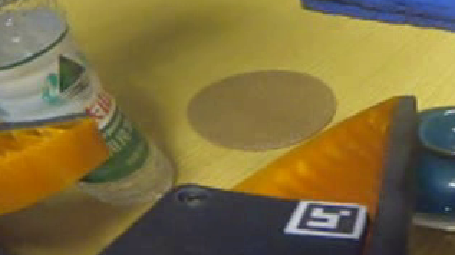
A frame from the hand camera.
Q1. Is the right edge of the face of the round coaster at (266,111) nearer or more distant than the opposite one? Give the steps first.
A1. Normal (right, down, forward): x=-0.30, y=-0.71, z=-0.64
Result: nearer

